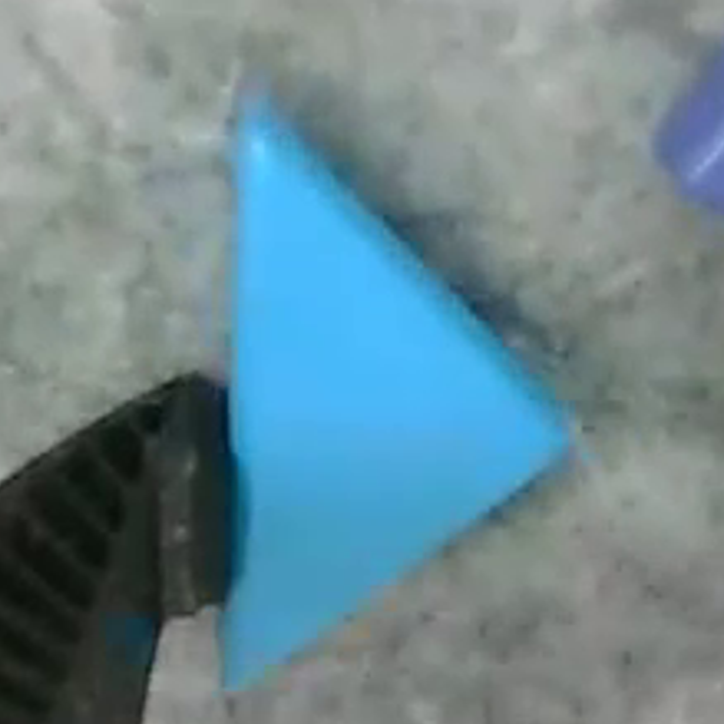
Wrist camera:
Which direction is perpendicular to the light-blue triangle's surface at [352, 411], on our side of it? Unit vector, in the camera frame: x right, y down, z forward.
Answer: [0.00, 0.56, -0.83]
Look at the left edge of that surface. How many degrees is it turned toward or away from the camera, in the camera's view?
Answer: 1 degree away
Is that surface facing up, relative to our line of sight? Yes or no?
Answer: no
